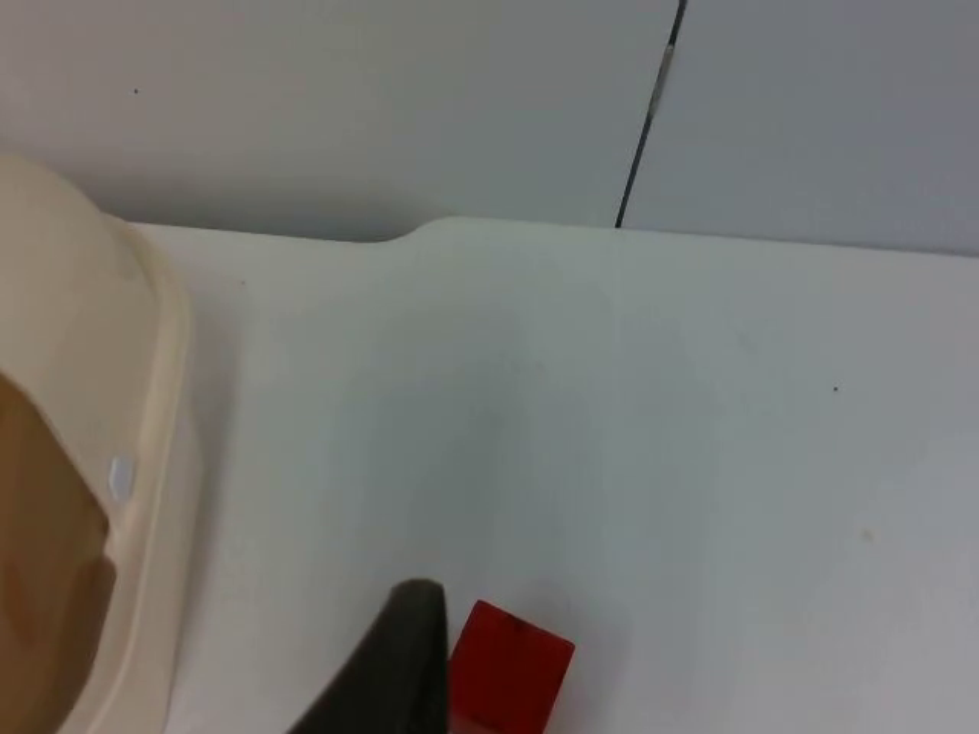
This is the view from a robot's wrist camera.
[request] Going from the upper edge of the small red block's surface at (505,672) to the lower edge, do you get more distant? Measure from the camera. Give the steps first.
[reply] Normal (right, down, forward): (0.04, -0.55, -0.84)
Result: No.
